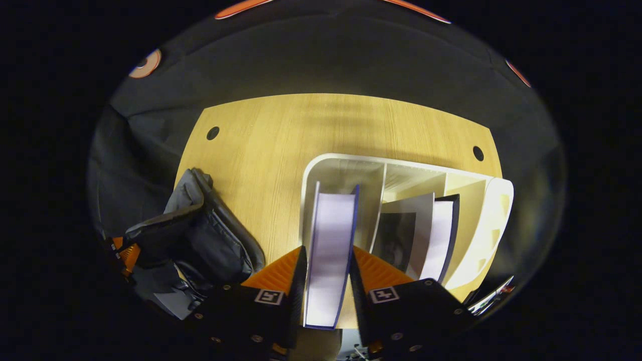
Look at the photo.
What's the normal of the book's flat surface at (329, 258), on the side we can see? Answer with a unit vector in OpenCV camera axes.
(-0.02, -0.21, -0.98)
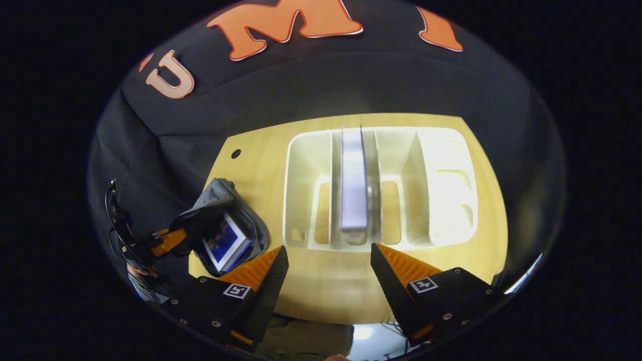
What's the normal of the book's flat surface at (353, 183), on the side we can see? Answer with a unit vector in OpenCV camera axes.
(-0.18, -0.48, -0.86)
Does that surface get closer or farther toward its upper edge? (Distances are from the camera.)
farther
